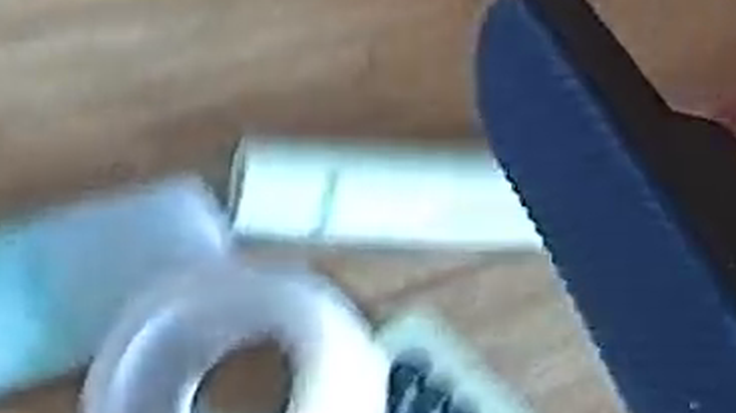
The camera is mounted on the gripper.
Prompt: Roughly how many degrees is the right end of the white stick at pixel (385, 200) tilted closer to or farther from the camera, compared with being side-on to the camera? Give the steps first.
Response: Ends: right (542, 206); left (227, 187)
Axis, left to right (right, down, forward): (0.95, 0.09, 0.31)
Result: farther from the camera by 19°

